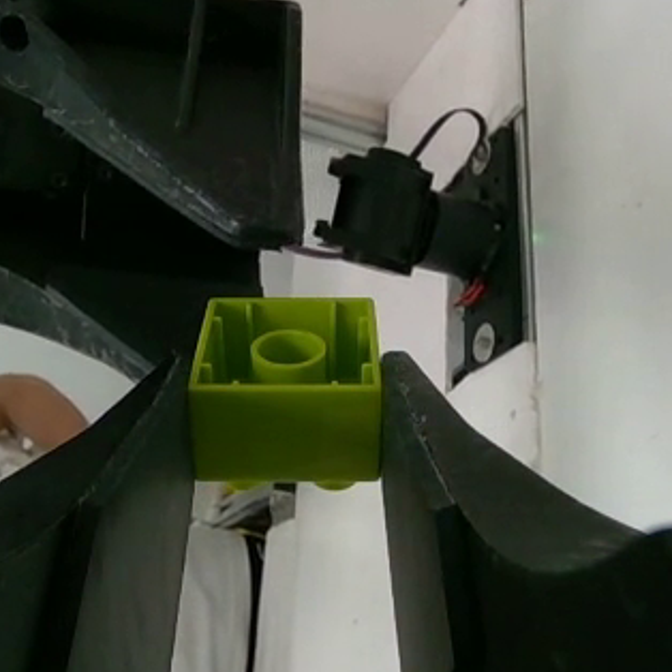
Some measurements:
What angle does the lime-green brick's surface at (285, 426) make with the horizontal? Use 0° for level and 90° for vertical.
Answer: 79 degrees
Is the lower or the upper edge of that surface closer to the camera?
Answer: upper
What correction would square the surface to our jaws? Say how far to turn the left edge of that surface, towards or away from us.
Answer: 0 degrees
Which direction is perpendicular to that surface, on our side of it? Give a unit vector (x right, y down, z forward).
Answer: [0.02, 0.41, -0.91]
